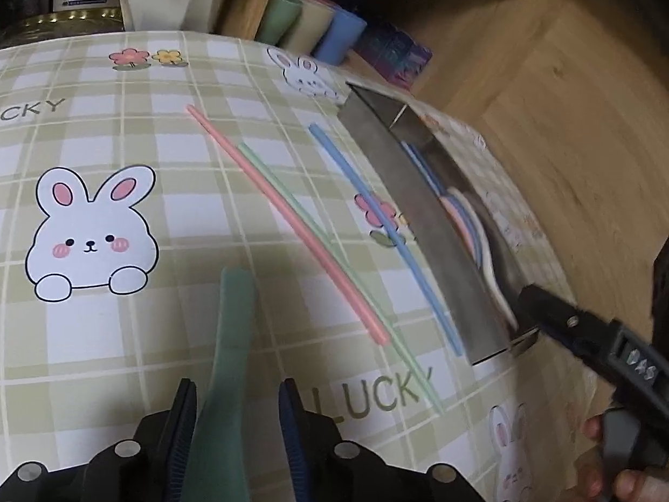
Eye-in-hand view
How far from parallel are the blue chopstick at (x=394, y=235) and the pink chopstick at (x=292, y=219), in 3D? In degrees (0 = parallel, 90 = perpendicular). 9°.
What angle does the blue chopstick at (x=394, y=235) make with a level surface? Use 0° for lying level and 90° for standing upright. 2°.
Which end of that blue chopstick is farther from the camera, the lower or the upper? Upper.
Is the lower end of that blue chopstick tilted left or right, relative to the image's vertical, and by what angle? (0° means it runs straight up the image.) 33° right.
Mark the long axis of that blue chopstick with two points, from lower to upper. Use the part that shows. (x=460, y=356) and (x=310, y=124)
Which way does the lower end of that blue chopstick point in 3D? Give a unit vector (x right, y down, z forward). (0.50, 0.83, -0.25)
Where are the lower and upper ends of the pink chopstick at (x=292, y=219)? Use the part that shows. (x=387, y=343) and (x=187, y=105)
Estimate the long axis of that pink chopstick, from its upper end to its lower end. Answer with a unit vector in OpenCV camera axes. (0.62, 0.77, -0.17)
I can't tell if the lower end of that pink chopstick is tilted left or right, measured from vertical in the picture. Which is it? Right.
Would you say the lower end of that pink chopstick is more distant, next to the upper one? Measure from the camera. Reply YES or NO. NO
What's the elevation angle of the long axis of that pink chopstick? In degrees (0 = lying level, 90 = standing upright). 0°.
